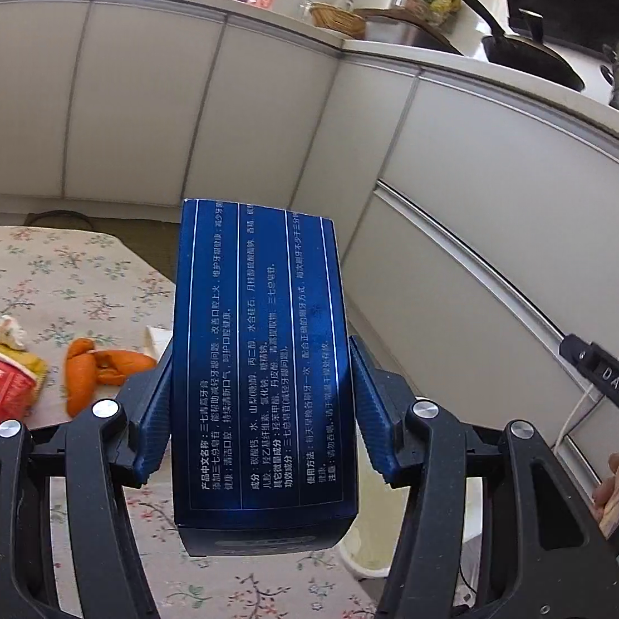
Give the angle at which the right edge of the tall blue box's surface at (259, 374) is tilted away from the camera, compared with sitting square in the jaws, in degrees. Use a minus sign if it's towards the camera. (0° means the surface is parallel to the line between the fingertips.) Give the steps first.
Normal (right, down, forward): x=0.28, y=-0.34, z=-0.90
Line between the fingertips: x=0.99, y=0.00, z=0.13
Result: 9
